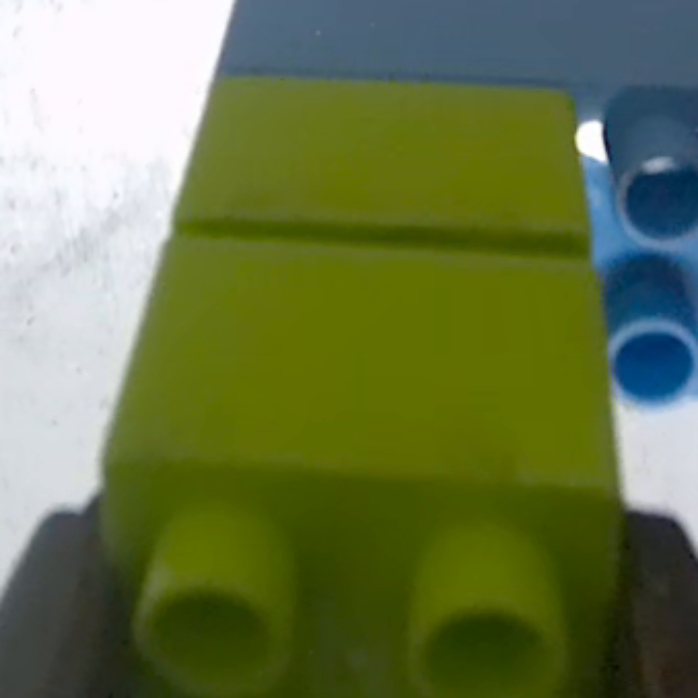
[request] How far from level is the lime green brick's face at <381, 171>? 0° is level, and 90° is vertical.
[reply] 87 degrees
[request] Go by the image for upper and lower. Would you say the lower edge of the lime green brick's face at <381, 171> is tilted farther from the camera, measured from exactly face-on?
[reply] Nope
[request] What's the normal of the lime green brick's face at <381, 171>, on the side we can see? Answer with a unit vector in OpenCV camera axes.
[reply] [0.00, -0.74, -0.67]
